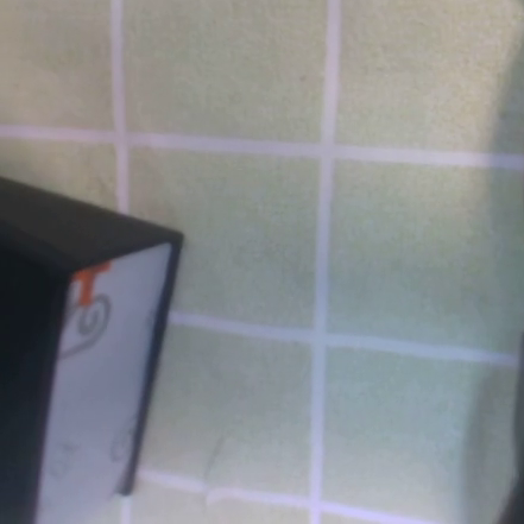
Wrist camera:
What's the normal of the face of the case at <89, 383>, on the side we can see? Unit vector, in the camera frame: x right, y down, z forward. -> [0.86, 0.33, -0.38]
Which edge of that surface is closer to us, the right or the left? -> Left
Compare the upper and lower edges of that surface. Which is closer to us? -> Upper
